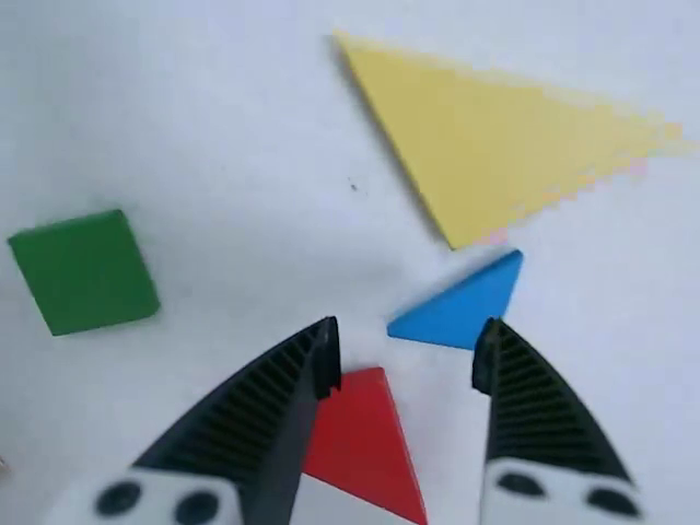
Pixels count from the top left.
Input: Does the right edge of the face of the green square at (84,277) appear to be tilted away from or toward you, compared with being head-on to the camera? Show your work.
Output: Normal (right, down, forward): (-0.07, 0.36, -0.93)
Result: toward
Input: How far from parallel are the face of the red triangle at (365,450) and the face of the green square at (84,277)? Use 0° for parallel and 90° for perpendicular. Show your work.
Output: Normal (right, down, forward): (-0.06, 0.35, -0.93)
Other normal: (-0.07, 0.36, -0.93)
Result: 1 degree
